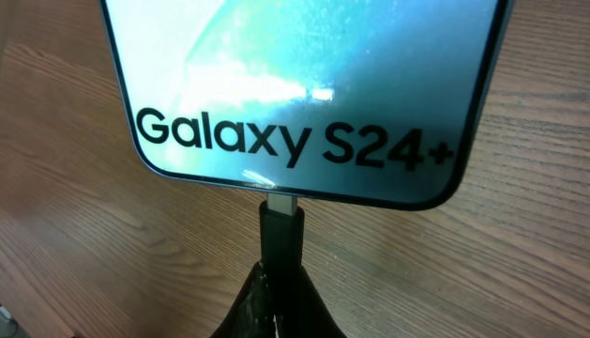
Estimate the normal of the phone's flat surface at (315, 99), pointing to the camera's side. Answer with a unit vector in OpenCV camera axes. x=-0.20, y=0.39, z=-0.90
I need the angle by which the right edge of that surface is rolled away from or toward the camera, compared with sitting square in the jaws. Toward by 13 degrees.
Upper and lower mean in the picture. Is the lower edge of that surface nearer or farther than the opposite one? Farther.
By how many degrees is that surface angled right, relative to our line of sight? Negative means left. -8
